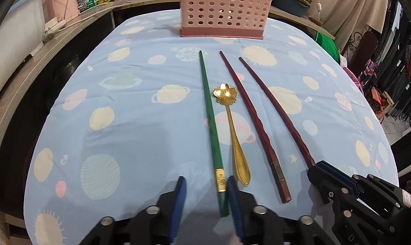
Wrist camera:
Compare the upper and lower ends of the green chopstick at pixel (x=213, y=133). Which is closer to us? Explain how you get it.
Ends: upper (x=199, y=50); lower (x=225, y=216)
Axis, lower to upper (right, down, forward): (-0.10, -0.80, 0.59)
Result: Lower.

